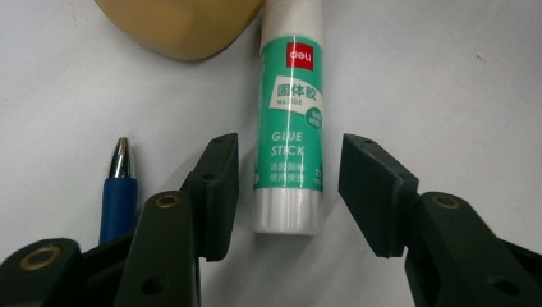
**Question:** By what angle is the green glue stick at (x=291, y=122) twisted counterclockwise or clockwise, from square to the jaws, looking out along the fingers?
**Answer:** 2° clockwise

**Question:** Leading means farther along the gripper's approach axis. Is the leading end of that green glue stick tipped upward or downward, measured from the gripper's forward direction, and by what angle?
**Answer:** 59° upward

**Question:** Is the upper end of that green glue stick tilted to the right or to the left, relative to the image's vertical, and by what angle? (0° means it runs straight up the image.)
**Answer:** 0°

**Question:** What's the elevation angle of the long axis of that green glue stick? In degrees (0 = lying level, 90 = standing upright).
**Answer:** 1°

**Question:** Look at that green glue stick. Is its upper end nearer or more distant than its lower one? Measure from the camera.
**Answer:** more distant

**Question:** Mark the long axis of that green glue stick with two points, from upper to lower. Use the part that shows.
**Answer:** (x=291, y=0) and (x=290, y=233)

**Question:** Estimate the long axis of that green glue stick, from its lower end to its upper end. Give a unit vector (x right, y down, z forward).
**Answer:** (0.02, -0.97, 0.23)

